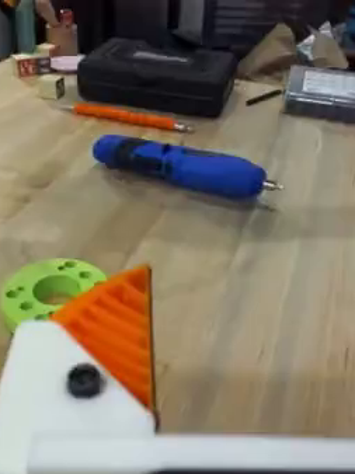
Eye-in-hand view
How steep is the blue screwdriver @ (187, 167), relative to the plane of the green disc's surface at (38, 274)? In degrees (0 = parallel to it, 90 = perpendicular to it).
0 deg
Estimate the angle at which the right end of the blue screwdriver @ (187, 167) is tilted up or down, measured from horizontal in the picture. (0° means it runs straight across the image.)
13 deg down
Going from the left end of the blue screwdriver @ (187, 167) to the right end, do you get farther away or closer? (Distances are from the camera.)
Closer
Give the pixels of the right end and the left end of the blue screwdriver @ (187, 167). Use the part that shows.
(282, 189) and (93, 144)
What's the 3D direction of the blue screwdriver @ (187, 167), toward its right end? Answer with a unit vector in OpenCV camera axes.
[0.92, 0.27, -0.30]
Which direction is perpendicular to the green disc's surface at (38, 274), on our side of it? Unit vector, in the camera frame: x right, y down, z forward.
[0.06, -0.83, -0.55]
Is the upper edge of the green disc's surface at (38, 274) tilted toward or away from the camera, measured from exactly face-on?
Away from the camera
